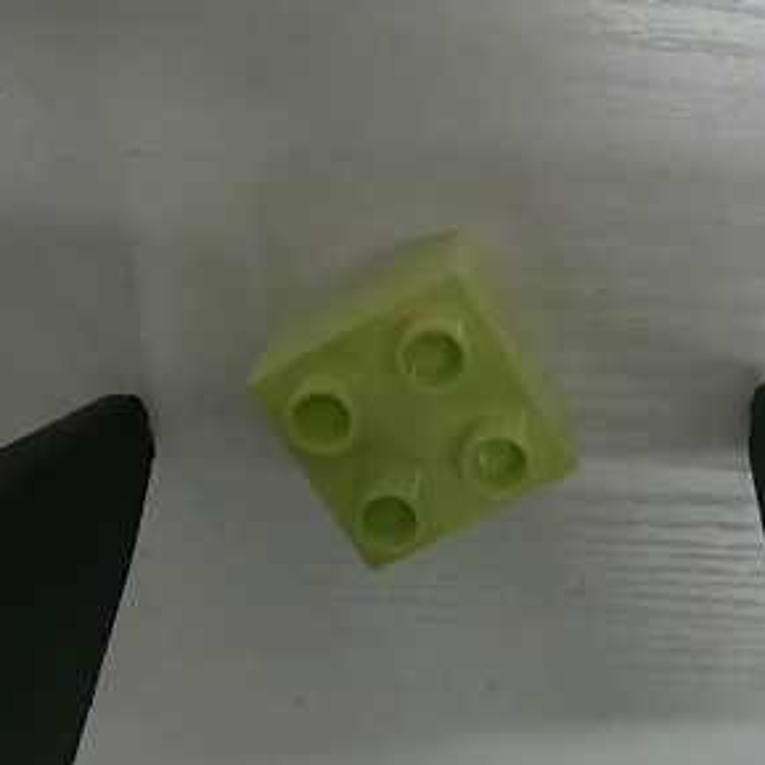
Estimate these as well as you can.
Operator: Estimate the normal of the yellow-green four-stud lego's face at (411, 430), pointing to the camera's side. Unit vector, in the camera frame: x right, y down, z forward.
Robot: (-0.10, 0.33, -0.94)
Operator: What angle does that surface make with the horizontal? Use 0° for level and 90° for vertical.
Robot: 3°.
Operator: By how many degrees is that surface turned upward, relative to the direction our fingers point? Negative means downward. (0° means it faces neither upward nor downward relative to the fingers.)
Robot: 36
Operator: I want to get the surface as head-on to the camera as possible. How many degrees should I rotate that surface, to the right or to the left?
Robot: Turn it 4° to the right.
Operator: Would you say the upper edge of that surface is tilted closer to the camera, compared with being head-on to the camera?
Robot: Yep.
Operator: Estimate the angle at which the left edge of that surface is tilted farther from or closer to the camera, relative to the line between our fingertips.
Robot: 0°.
